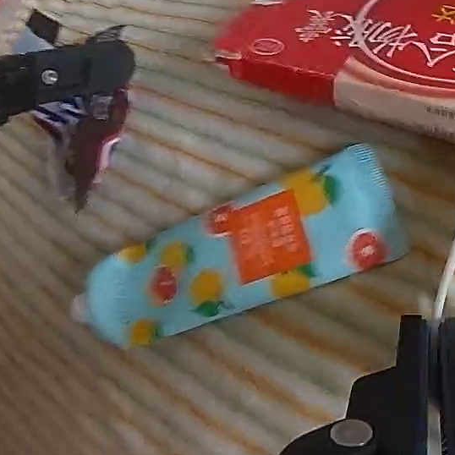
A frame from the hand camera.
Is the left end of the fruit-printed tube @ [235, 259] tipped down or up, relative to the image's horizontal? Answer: Down
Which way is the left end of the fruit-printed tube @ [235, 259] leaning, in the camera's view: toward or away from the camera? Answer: Away
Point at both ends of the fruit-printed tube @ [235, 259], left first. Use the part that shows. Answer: [80, 322] and [393, 196]
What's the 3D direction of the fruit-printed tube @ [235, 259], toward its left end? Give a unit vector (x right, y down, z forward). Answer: (-0.89, 0.36, 0.27)
